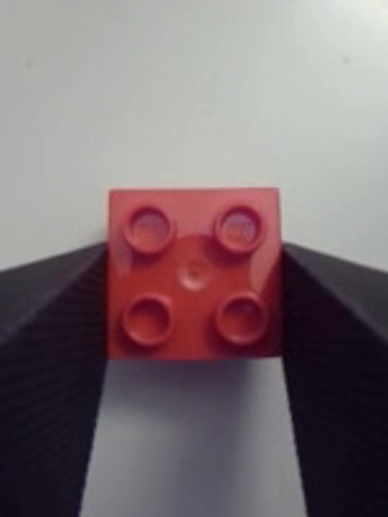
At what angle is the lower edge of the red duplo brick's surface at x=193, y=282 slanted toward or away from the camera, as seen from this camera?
Away from the camera by 3 degrees
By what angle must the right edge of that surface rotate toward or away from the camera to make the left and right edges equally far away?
Turn it toward the camera by 1 degree
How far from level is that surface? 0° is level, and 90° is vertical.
3 degrees
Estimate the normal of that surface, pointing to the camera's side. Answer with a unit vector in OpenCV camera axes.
[0.01, 0.01, -1.00]
